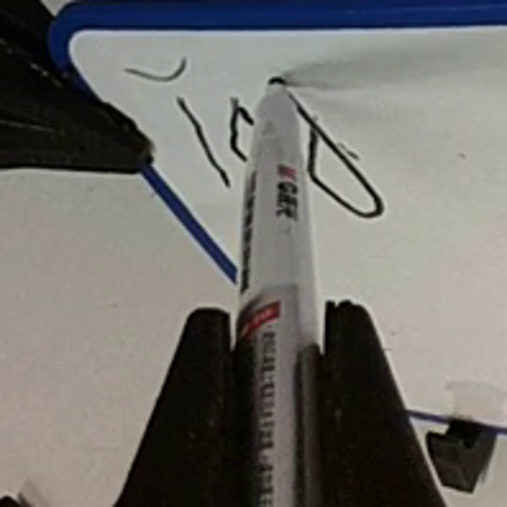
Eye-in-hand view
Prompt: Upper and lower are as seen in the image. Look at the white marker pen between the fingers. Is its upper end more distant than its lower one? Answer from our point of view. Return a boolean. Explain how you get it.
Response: Ends: upper (272, 83); lower (285, 506)
Axis, lower to upper (right, down, forward): x=0.01, y=-0.55, z=0.84
Result: True

